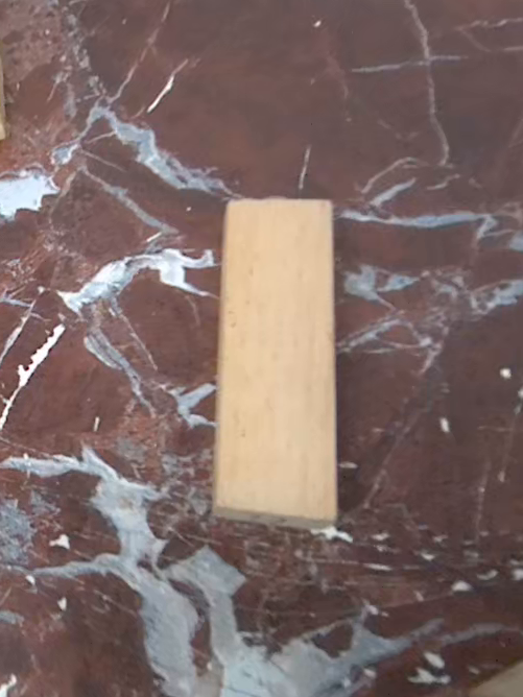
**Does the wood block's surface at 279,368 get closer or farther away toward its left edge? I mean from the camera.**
closer

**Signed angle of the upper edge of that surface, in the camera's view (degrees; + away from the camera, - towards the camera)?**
20

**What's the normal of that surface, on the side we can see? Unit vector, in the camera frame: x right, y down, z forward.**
x=0.12, y=-0.36, z=-0.93

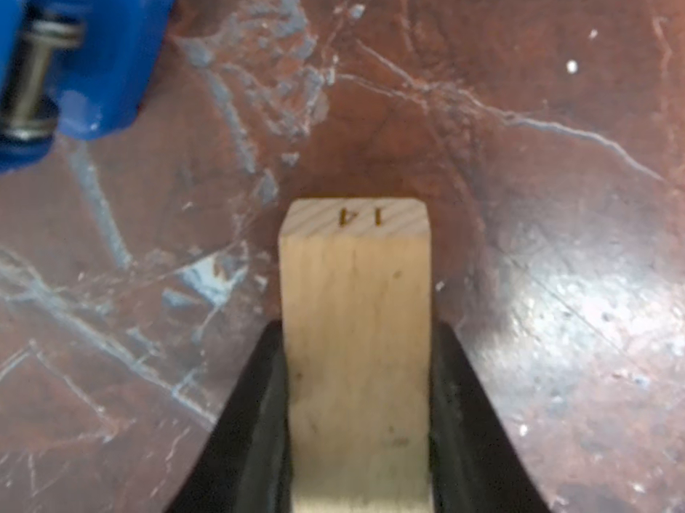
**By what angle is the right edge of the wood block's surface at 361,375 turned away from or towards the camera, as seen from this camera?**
towards by 3 degrees

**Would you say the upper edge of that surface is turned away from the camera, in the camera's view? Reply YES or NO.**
NO

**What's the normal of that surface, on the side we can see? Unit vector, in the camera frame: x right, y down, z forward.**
x=-0.08, y=0.38, z=-0.92

